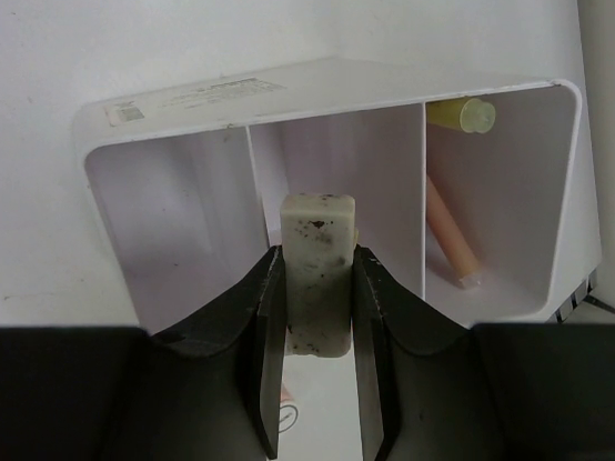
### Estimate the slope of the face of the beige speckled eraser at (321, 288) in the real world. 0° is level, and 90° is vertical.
36°.

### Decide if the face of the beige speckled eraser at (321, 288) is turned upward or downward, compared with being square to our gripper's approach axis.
Up.

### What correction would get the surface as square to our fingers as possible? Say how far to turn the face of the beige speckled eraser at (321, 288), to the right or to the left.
Turn it right by 5°.

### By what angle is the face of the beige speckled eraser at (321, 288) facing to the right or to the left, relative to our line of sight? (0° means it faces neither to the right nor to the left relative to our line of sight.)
Left by 6°.

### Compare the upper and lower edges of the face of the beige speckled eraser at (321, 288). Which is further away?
Lower.

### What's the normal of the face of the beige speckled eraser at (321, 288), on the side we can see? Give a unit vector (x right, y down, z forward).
[-0.12, 0.45, -0.89]

